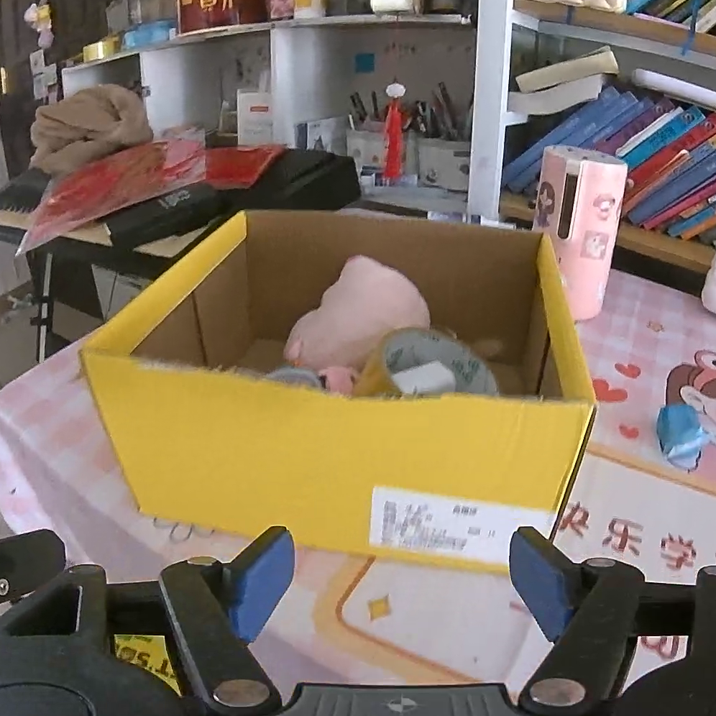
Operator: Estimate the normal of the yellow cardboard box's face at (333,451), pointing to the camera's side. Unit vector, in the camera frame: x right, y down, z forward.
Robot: [-0.20, 0.54, -0.82]
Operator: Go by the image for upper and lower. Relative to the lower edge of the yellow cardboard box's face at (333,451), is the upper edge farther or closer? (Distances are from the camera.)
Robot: closer
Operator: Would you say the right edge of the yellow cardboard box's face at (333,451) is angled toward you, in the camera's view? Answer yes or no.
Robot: yes
